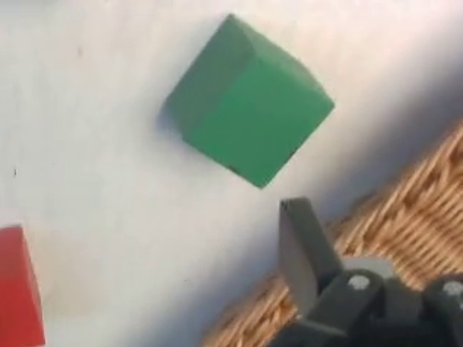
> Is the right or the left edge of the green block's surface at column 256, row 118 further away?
The right edge
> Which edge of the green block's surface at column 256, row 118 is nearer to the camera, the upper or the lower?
The upper edge
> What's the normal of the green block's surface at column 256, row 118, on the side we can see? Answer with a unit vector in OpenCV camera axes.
[0.21, 0.46, -0.86]
